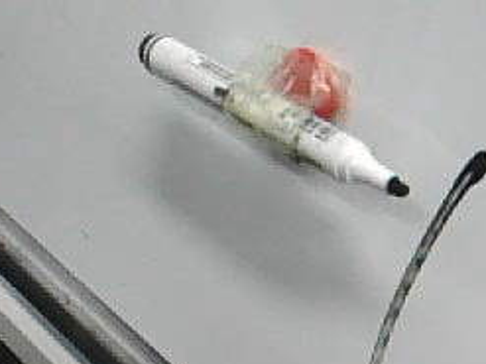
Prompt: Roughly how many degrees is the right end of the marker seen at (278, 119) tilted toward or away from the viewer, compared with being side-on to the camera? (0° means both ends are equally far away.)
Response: Toward by 43°.

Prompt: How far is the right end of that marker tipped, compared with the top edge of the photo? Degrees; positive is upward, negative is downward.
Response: -29

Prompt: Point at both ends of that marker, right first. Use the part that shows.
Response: (408, 192) and (141, 42)

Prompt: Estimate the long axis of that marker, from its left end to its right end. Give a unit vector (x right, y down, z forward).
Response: x=0.64, y=0.38, z=-0.66

